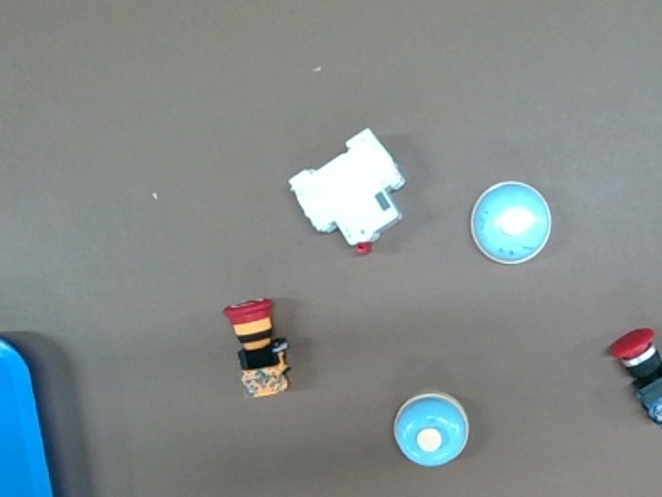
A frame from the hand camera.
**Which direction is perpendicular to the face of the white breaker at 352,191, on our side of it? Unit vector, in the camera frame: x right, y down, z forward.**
x=-0.22, y=0.00, z=-0.98

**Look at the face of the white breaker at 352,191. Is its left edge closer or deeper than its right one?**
Deeper.

